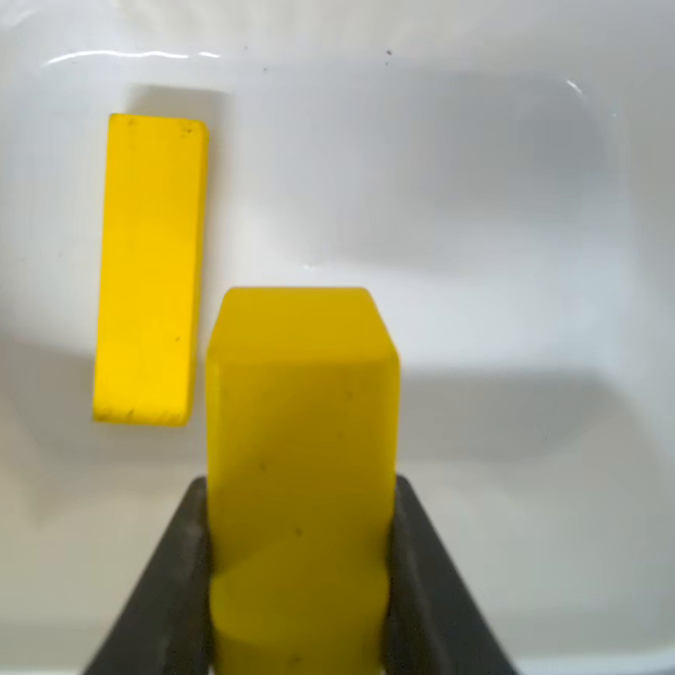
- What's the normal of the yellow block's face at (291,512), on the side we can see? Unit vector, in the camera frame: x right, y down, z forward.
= (0.13, 0.27, -0.95)
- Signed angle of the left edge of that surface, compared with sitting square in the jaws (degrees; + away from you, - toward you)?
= -4
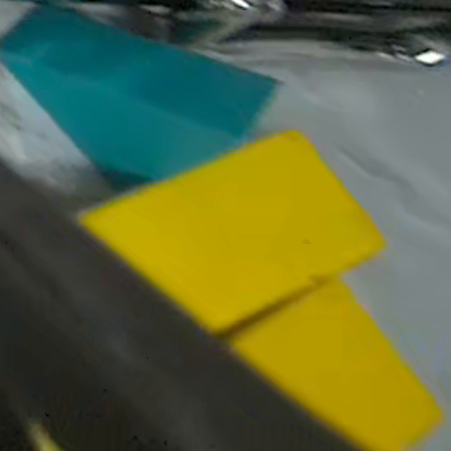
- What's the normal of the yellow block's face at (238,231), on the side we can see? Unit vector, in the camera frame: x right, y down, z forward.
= (0.65, -0.36, -0.66)
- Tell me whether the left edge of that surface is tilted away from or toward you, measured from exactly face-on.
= Toward.
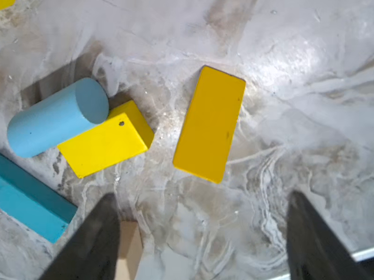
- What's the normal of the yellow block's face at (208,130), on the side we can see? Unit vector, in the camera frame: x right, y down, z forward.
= (0.12, -0.08, -0.99)
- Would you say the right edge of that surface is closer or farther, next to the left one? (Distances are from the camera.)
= Farther.
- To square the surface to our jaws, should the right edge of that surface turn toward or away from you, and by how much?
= Turn it 10° toward me.
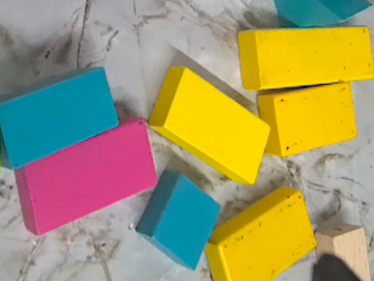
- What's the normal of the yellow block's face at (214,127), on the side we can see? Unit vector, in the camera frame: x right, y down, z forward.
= (0.57, 0.06, -0.82)
